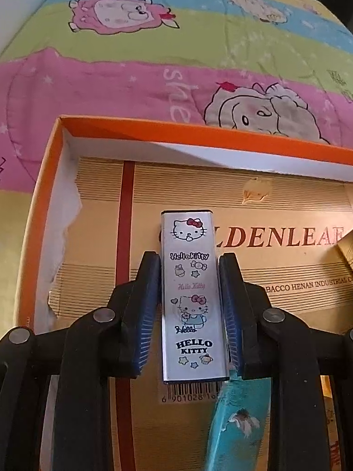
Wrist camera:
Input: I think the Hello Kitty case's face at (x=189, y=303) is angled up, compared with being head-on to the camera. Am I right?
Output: Yes.
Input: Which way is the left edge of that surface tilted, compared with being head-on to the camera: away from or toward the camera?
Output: Toward.
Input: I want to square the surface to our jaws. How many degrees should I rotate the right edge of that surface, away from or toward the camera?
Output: Turn it 9 degrees toward the camera.
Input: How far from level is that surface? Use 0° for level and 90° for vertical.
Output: 4 degrees.
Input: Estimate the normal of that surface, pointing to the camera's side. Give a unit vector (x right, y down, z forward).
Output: (0.13, -0.43, -0.89)
